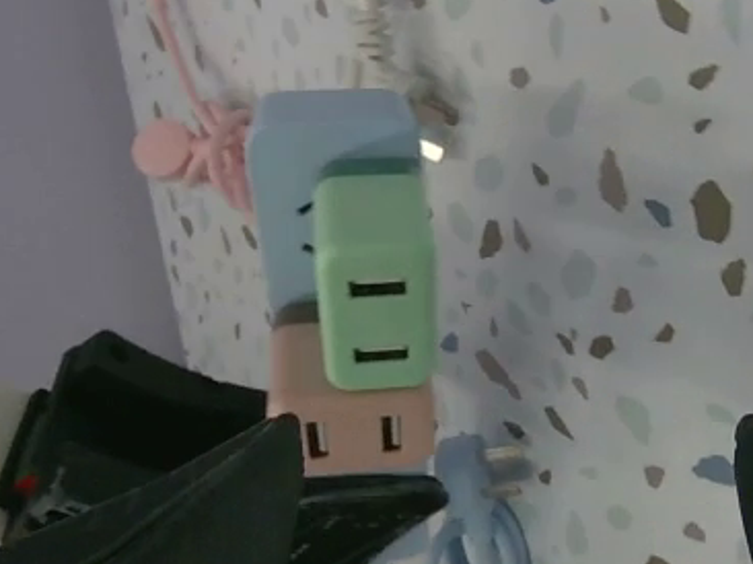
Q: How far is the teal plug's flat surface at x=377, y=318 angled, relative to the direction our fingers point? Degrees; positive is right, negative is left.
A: 14
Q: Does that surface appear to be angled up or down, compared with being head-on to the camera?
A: Down
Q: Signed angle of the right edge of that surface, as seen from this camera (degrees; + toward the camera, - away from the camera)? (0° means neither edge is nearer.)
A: -4
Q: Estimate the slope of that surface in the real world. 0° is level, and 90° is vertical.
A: 61°
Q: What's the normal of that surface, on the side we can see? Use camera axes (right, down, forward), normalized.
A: x=0.06, y=0.44, z=-0.89
